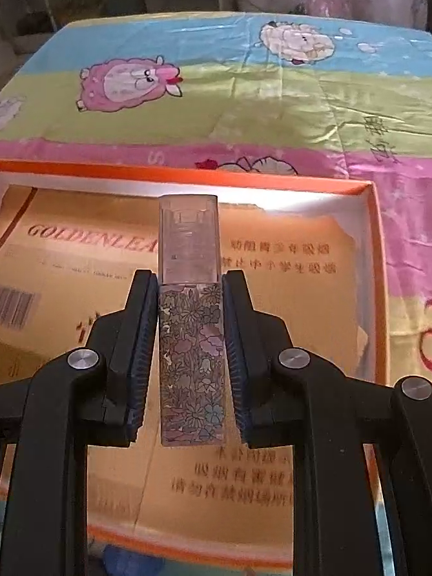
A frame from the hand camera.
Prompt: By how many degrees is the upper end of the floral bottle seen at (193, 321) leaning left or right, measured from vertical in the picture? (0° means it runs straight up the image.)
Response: 2 degrees left

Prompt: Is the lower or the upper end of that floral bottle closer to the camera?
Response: lower

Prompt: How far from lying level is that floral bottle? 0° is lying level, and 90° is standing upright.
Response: 8 degrees

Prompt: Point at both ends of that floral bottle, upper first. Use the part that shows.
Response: (188, 195) and (198, 446)

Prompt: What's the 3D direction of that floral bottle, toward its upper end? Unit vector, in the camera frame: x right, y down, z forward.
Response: x=-0.06, y=-0.94, z=0.34

